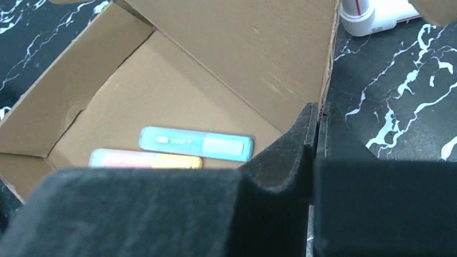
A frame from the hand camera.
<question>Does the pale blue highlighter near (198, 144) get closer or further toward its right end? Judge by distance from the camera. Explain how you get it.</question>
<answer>Ends: right (252, 151); left (139, 136)
Axis, left to right (right, down, forward): [0.89, 0.13, -0.44]
Result: Closer</answer>
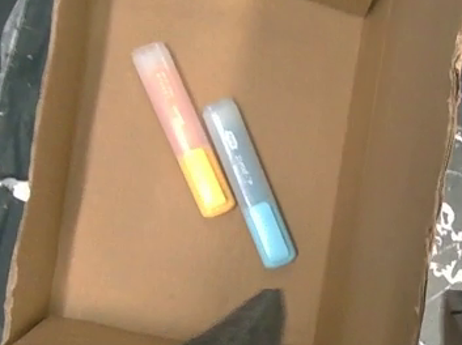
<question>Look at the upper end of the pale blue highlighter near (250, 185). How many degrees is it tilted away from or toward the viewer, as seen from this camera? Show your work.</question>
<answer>Ends: upper (218, 100); lower (282, 266)
Axis, lower to upper (right, down, forward): [-0.34, -0.93, 0.17]
Result: Away from the viewer by 8°</answer>
